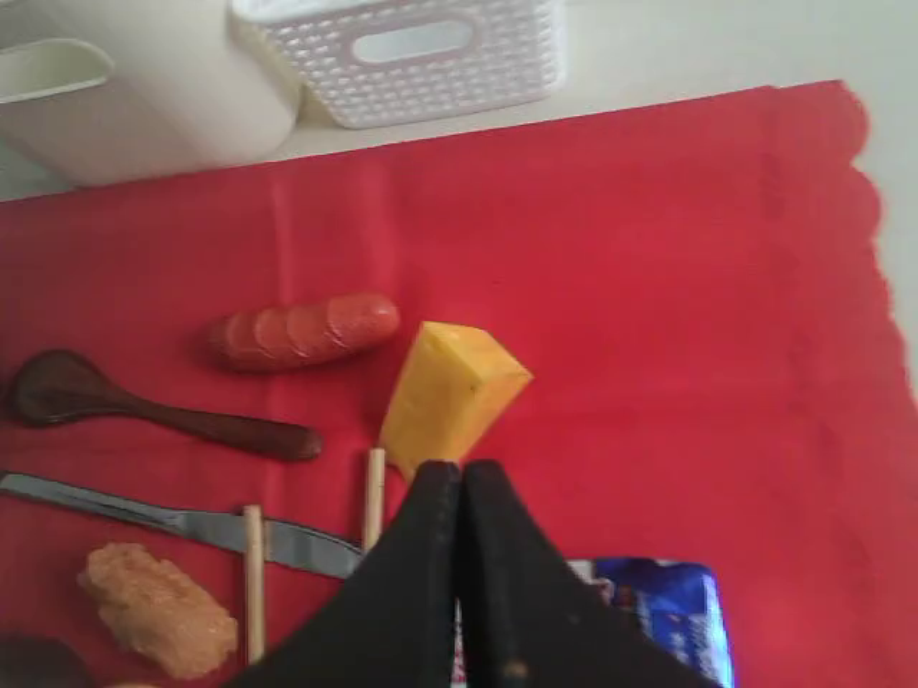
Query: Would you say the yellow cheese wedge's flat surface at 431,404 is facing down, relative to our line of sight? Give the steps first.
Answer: Normal (right, down, forward): [-0.65, 0.20, -0.74]
Result: yes
